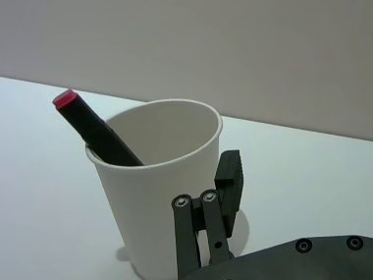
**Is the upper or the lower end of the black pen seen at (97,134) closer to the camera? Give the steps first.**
Ends: upper (59,95); lower (134,171)
Axis, lower to upper (right, down, forward): x=-0.60, y=-0.69, z=-0.40
Result: upper

